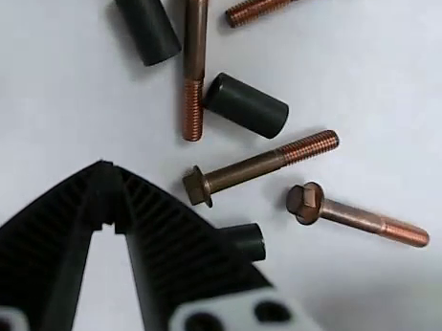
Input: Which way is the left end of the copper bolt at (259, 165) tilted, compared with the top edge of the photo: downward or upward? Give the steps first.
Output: Ends: left (186, 192); right (338, 136)
Result: Downward
